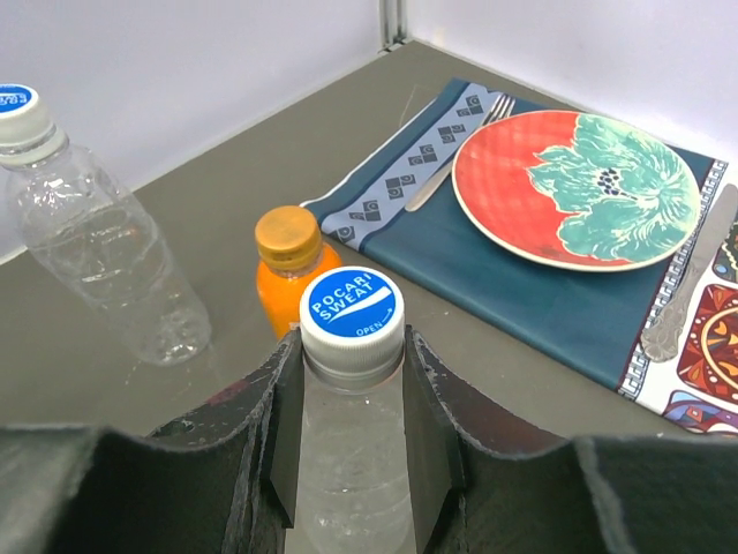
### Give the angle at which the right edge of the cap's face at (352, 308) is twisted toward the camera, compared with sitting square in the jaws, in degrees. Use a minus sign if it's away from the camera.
2

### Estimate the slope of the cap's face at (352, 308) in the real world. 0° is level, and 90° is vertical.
4°

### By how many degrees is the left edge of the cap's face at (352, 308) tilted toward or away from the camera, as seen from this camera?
3° away

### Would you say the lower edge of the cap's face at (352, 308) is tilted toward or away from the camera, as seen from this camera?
toward

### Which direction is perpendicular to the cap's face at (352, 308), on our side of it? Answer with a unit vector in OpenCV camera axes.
(-0.02, -0.63, -0.77)

